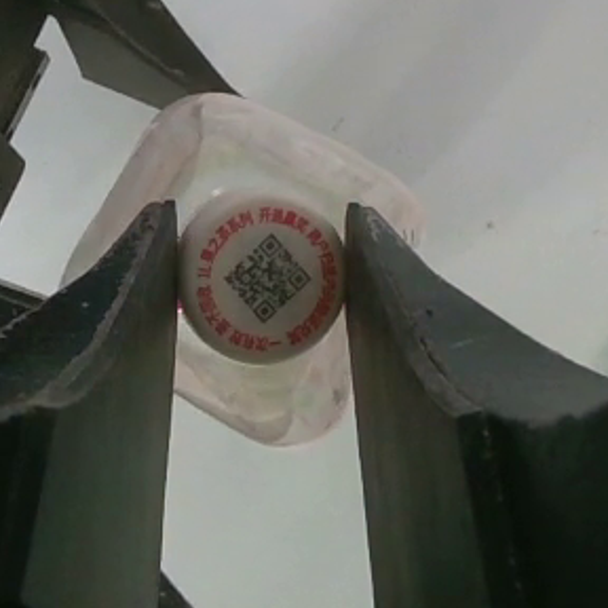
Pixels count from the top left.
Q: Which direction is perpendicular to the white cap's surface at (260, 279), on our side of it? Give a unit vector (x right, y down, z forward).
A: x=0.20, y=0.13, z=-0.97
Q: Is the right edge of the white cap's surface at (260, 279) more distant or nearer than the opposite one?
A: More distant.
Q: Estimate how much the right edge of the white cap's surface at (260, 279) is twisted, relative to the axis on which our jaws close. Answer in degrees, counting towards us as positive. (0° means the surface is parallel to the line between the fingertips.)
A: -10
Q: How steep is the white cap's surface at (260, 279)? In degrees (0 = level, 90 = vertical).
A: 25°.
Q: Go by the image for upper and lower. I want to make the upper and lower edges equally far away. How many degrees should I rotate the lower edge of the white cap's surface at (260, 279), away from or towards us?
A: Turn it towards us by 6°.
